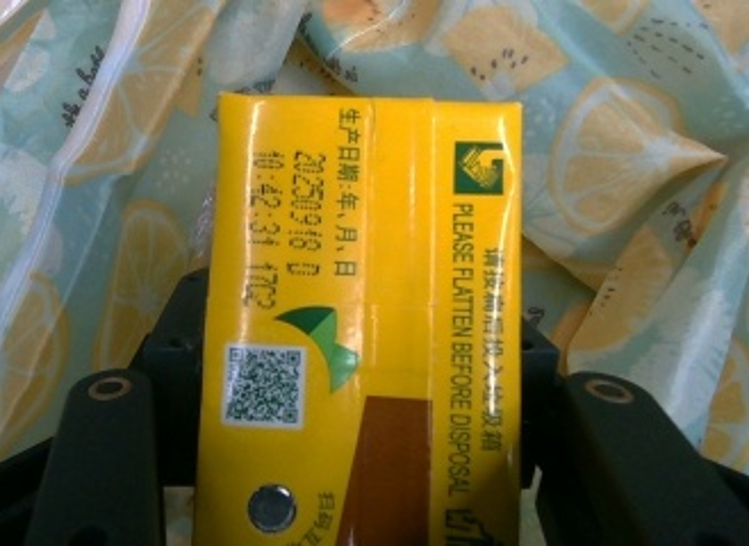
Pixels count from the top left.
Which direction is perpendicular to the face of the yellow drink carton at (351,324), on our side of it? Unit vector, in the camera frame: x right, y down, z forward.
x=0.19, y=-0.07, z=-0.98
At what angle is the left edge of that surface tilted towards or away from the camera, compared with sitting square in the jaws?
towards by 1 deg
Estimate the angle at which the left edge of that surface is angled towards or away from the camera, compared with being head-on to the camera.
towards by 8 deg
